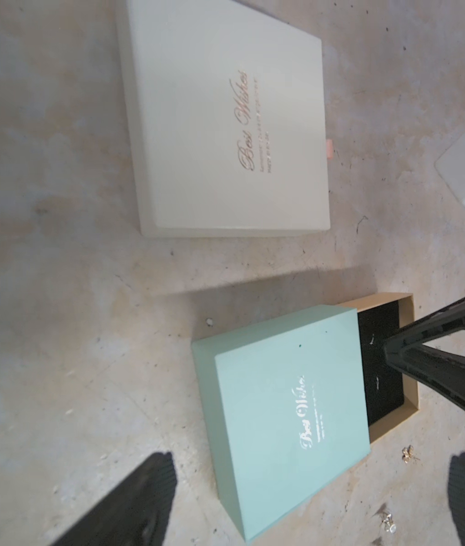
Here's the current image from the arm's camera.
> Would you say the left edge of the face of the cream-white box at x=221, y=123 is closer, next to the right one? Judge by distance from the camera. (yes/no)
yes
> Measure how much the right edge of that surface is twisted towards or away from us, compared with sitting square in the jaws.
36° away
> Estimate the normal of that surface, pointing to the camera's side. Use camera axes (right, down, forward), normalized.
[0.39, 0.01, -0.92]
